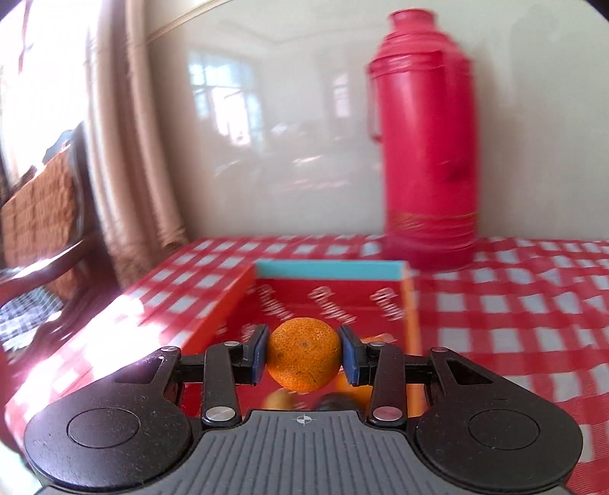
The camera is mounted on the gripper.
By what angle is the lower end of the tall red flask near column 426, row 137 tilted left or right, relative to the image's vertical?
5 degrees right

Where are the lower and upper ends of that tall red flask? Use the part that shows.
column 427, row 269 and column 405, row 9

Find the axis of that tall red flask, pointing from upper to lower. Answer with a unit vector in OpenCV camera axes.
x=0.16, y=0.90, z=0.42

